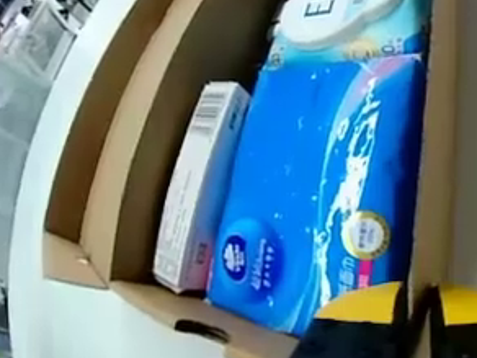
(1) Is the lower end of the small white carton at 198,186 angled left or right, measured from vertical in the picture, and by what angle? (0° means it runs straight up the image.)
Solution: left by 14°
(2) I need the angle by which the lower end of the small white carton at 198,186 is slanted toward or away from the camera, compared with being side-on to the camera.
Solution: toward by 6°
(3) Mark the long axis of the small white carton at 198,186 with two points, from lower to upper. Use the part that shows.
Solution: 178,293 and 232,82
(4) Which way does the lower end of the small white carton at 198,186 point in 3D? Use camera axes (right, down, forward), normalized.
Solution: (-0.27, 0.95, -0.15)
